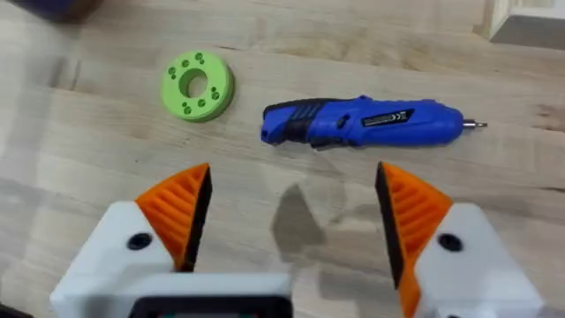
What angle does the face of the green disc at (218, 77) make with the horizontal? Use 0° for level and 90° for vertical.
1 degree
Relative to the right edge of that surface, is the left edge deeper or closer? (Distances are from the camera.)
Deeper
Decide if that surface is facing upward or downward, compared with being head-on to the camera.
Up
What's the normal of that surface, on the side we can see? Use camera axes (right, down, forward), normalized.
[-0.20, -0.14, -0.97]
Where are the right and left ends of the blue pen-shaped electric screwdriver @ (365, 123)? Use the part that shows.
(485, 125) and (261, 121)
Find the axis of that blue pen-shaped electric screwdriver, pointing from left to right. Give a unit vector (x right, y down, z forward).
[0.97, 0.04, -0.24]
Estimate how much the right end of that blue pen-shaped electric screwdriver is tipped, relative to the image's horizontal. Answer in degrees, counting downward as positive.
1
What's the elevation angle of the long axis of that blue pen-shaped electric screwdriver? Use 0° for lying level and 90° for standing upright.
1 degree
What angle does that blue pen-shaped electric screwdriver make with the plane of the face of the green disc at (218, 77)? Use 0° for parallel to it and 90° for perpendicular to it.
2 degrees
